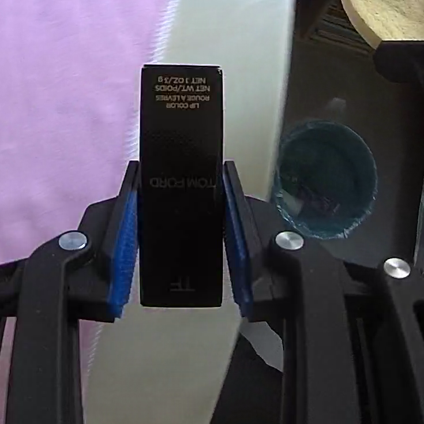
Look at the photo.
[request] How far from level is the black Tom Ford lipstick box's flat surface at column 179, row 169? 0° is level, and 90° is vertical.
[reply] 9 degrees
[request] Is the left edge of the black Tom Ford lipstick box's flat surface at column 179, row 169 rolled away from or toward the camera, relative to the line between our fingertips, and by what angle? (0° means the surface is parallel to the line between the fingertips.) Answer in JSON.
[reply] {"direction": "toward", "degrees": 1}
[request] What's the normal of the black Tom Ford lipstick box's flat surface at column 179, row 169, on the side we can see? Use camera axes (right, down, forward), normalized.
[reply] [0.12, 0.17, -0.98]
